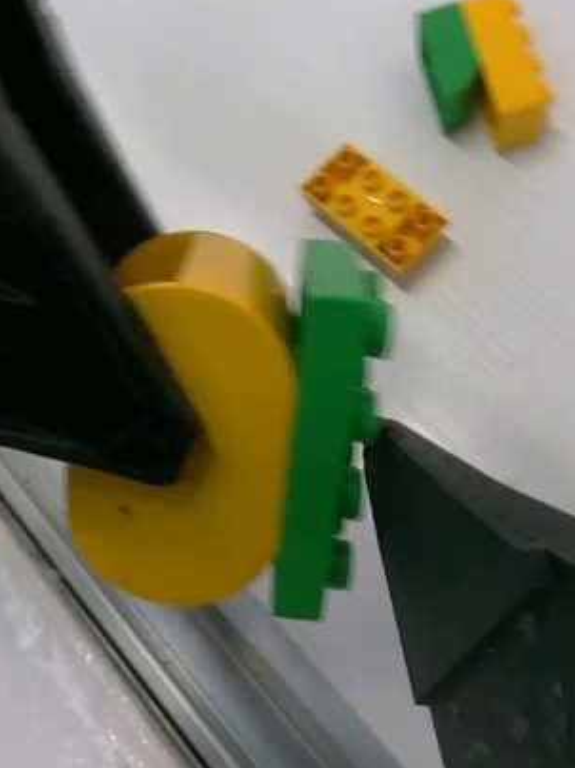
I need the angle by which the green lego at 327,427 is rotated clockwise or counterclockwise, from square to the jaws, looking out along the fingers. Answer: Clockwise by 2 deg
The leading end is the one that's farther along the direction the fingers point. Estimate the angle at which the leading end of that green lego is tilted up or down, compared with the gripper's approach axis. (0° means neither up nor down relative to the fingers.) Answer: Up by 57 deg
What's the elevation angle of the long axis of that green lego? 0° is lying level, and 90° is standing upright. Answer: 32 deg
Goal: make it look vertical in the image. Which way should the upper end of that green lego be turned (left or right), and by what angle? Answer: Turn it left by 5 deg
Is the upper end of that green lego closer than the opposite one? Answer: Yes
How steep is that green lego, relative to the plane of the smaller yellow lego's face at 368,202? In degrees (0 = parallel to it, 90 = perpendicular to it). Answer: 32 deg
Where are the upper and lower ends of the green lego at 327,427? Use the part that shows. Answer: 345,241 and 308,621
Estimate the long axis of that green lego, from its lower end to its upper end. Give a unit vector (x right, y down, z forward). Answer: (0.07, -0.94, -0.34)
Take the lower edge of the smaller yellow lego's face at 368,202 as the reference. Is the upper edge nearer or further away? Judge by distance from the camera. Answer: Further away
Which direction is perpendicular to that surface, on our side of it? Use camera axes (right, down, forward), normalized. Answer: (-0.19, -0.23, -0.95)
